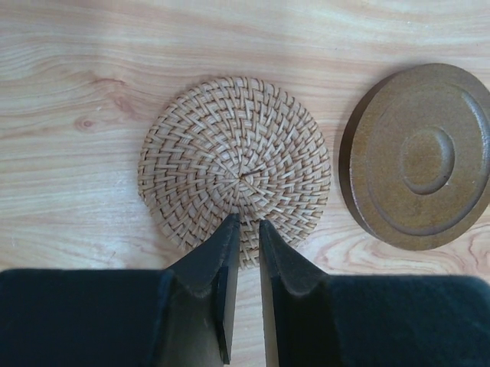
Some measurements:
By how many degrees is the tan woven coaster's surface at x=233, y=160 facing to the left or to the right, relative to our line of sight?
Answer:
10 degrees to the right.
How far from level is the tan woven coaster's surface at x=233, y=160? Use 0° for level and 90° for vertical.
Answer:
1 degree.
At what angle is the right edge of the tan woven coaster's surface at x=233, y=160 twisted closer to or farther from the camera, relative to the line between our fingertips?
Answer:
13 degrees farther from the camera.
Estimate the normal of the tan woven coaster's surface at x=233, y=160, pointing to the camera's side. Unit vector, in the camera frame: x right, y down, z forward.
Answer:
(0.21, 0.12, -0.97)
